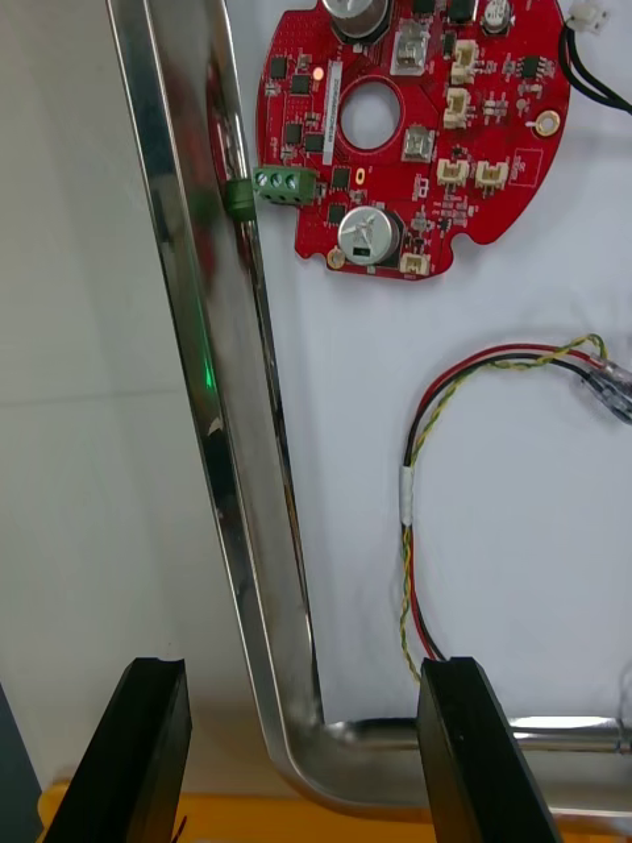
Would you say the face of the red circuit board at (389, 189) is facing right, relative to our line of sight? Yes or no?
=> No.
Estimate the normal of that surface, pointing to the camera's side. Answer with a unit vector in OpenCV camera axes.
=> x=-0.31, y=0.28, z=-0.91
